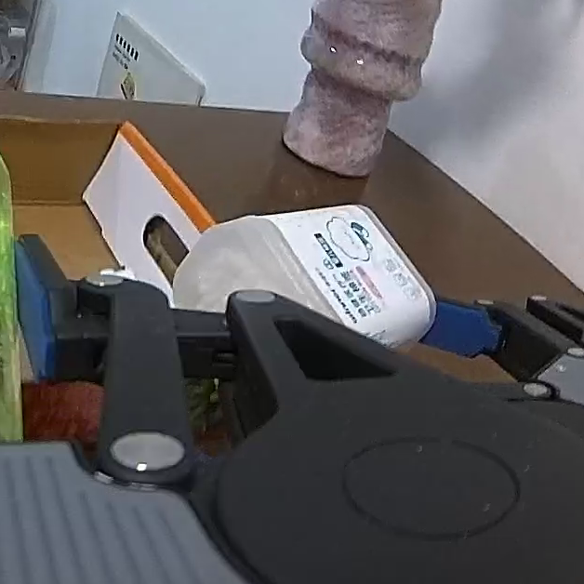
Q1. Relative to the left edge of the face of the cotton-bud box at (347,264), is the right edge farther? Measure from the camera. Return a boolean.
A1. True

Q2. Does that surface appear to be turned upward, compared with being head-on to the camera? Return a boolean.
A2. True

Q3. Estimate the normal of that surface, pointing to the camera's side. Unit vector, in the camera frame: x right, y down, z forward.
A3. x=0.57, y=-0.60, z=-0.57

